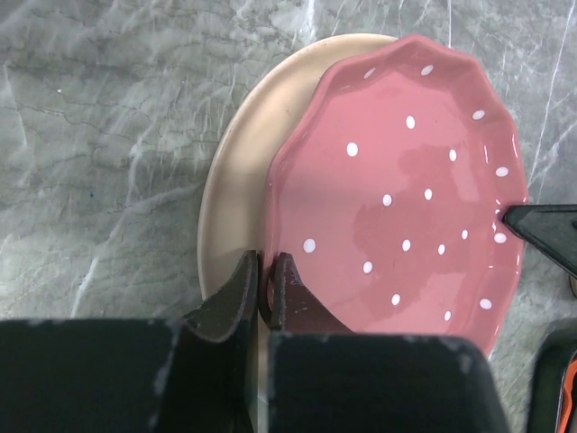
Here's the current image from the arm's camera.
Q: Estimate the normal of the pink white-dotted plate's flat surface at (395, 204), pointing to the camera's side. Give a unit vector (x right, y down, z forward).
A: (0.49, 0.09, -0.86)
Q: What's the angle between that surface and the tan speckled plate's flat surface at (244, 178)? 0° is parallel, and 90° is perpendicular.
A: 4 degrees.
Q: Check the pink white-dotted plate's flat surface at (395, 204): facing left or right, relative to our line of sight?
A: Right.
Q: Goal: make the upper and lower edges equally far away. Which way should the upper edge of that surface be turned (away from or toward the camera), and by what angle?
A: Turn it 6 degrees away from the camera.
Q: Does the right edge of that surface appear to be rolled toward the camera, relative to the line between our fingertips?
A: No.
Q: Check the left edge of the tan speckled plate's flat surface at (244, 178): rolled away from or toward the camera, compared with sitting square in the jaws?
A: Toward the camera.
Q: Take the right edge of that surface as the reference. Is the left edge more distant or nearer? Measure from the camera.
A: Nearer.
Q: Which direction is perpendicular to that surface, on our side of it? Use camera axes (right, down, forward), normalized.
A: (0.45, 0.06, -0.89)
